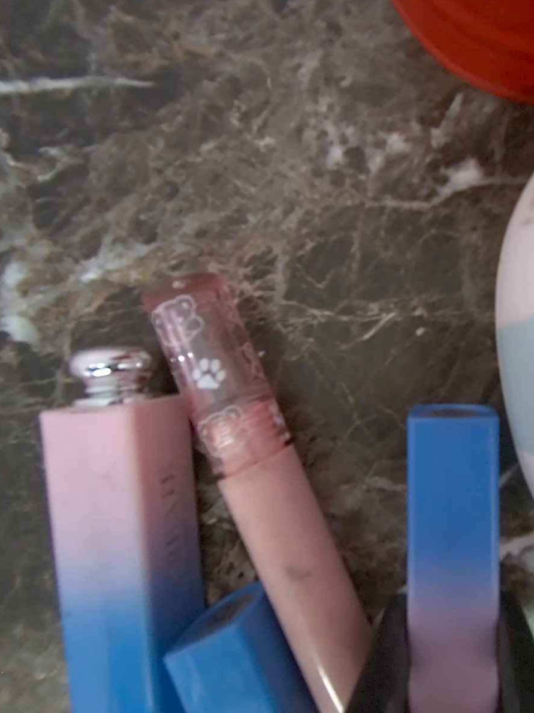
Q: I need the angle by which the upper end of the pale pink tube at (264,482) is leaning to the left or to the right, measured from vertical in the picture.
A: left by 22 deg
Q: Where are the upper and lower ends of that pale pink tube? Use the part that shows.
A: (181,277) and (353,702)
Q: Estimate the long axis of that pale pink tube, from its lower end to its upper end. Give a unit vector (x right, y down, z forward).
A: x=-0.37, y=-0.92, z=0.16
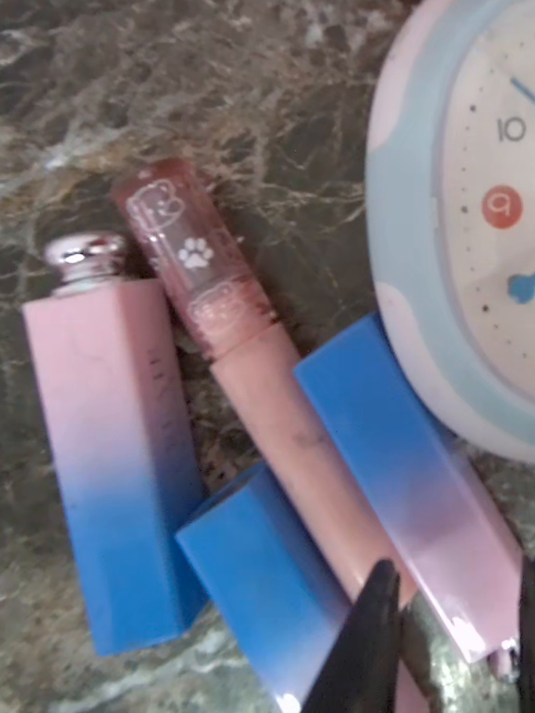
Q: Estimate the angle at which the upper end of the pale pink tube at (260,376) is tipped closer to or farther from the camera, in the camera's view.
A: 0 deg
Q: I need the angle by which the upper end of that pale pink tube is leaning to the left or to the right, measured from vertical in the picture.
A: left by 28 deg
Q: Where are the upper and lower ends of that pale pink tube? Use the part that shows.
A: (147,165) and (375,590)
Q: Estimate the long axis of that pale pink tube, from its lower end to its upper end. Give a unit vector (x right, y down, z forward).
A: x=-0.50, y=-0.87, z=0.02
